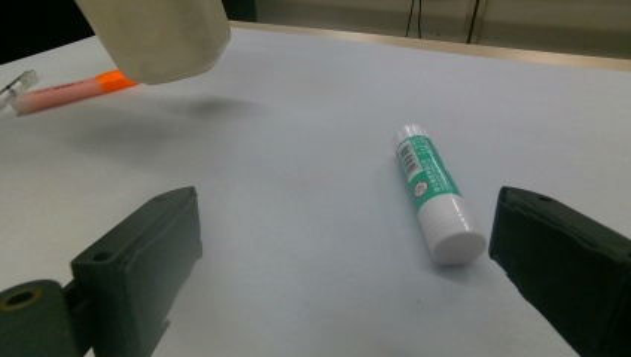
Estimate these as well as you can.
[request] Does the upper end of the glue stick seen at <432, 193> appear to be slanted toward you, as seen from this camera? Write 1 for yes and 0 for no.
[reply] 0
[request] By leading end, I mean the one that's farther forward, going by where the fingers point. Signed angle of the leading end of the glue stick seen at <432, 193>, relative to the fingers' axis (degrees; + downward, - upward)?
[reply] -24
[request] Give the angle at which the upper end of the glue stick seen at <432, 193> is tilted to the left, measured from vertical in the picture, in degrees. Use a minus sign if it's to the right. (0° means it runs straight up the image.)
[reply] 23
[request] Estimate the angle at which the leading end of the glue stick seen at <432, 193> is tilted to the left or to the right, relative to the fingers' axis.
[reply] 2° left
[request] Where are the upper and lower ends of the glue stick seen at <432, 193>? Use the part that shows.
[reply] <404, 126> and <463, 264>
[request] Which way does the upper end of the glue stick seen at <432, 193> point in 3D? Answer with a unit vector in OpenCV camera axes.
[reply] (-0.03, -0.66, 0.75)
